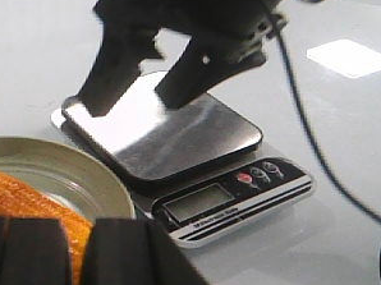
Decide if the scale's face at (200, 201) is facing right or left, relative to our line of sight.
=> right
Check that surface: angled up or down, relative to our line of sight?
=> up
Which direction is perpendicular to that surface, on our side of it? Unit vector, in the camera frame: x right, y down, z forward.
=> x=0.18, y=-0.73, z=-0.65
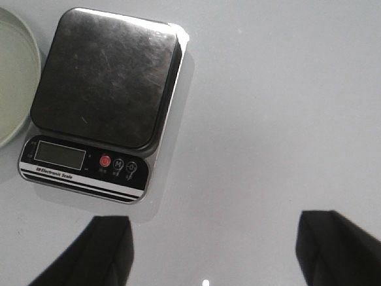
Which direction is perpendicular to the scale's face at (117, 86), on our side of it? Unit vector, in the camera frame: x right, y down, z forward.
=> x=-0.12, y=-0.18, z=-0.98
